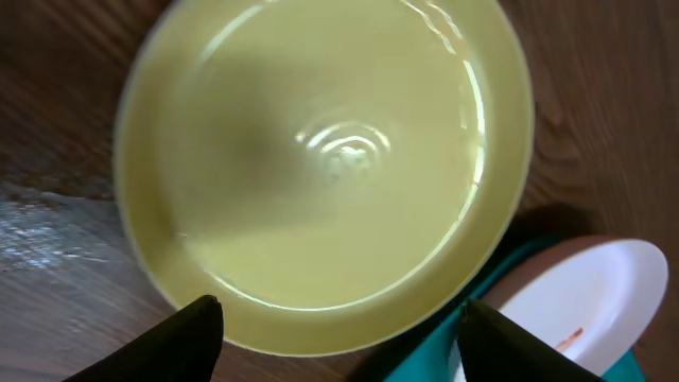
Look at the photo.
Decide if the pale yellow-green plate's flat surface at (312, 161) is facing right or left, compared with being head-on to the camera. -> Right
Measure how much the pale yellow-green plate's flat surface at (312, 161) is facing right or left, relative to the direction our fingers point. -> Right by 21°
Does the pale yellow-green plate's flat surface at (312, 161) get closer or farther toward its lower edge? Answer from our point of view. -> Farther
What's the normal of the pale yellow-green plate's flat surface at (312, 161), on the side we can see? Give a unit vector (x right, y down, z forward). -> [0.35, 0.33, -0.88]
